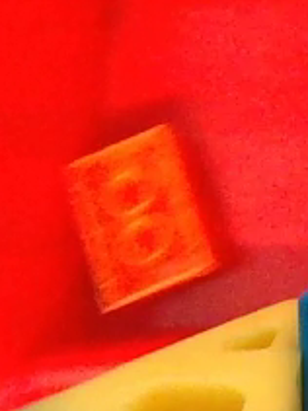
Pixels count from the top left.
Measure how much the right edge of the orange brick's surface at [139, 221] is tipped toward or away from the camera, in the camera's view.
toward the camera by 18°
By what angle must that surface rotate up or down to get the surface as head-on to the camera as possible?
turn it down by 4°
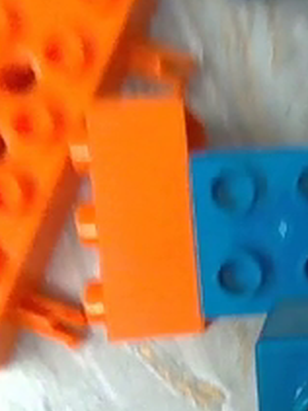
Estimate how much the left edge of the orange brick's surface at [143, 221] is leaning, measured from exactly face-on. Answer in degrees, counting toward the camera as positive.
-13
